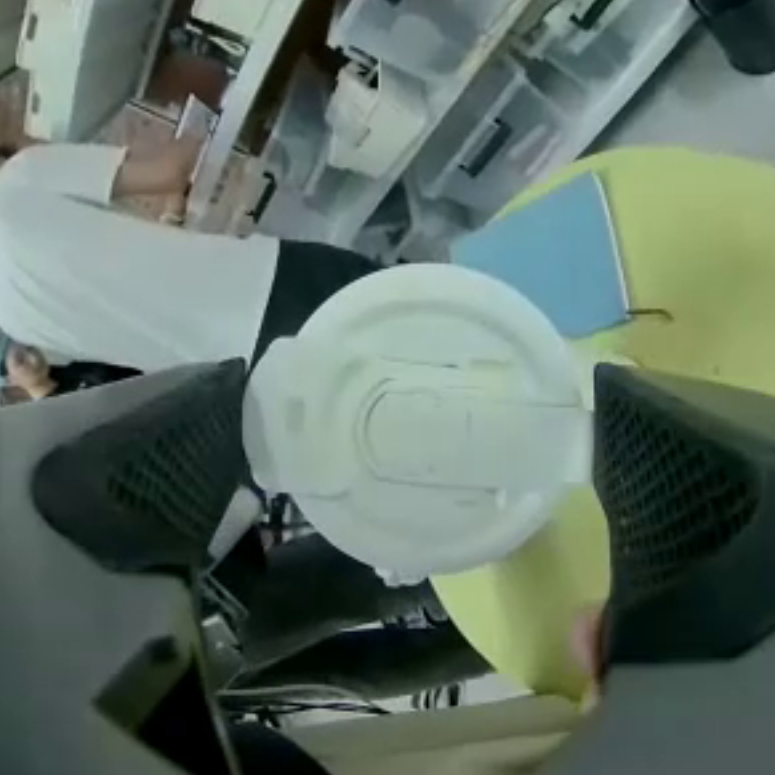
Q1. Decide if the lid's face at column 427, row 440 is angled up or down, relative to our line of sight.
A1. Down

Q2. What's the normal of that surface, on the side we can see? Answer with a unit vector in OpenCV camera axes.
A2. (-0.10, 0.25, -0.96)

